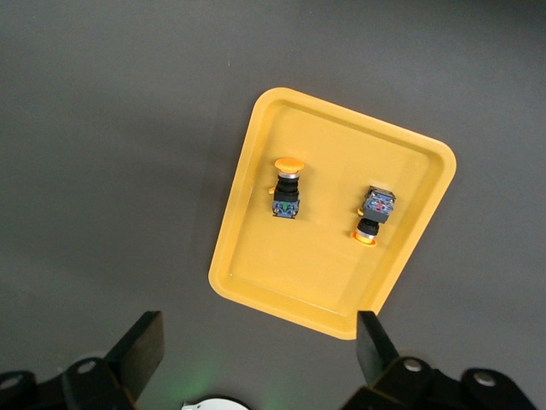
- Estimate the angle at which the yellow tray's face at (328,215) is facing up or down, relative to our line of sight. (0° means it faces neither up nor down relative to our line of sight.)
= 22° down
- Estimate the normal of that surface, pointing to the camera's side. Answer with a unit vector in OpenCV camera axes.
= [-0.15, 0.35, -0.92]
